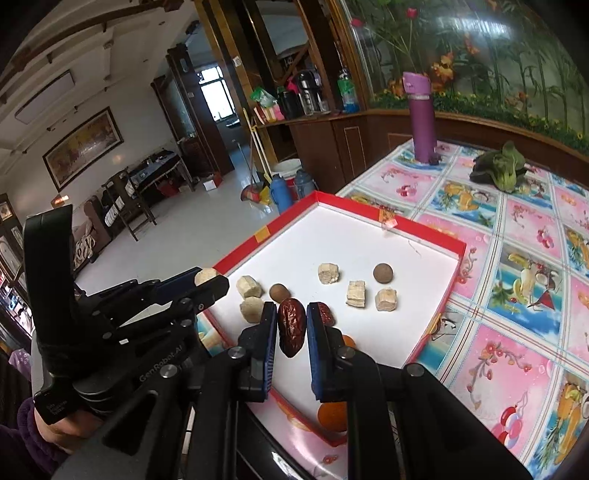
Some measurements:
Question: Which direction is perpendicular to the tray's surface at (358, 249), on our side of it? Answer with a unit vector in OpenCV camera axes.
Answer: (-0.24, -0.75, -0.62)

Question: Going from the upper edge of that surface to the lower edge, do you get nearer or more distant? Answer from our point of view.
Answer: Nearer.

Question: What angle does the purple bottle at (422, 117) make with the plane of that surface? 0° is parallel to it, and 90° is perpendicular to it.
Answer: 86 degrees.

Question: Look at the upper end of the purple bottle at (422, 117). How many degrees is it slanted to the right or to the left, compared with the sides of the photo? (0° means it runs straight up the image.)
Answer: 8 degrees to the left.

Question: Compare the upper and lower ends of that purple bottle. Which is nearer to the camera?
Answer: The upper end.

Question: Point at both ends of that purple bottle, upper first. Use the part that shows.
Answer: (413, 71) and (426, 163)

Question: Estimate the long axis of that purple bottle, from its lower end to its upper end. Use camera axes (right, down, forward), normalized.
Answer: (-0.30, -0.75, -0.59)

